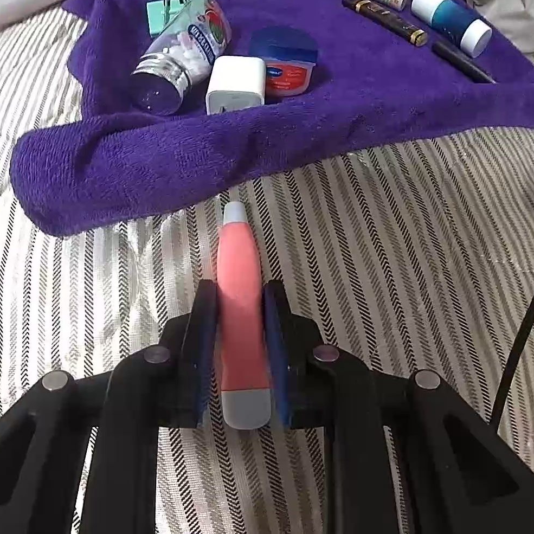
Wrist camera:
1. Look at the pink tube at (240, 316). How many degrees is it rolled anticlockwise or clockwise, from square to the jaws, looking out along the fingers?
4 degrees anticlockwise
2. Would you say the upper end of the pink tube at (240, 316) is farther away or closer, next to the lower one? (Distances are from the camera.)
farther away
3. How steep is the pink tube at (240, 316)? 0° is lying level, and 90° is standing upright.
3 degrees
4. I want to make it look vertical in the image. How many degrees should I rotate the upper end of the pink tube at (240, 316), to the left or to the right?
turn it 3 degrees to the right
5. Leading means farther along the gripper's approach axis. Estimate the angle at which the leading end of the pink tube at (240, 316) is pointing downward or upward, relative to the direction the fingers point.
48 degrees upward
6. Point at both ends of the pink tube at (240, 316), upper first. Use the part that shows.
(233, 201) and (247, 429)
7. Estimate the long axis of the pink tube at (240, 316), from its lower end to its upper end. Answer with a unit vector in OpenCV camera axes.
x=-0.09, y=-0.96, z=0.28
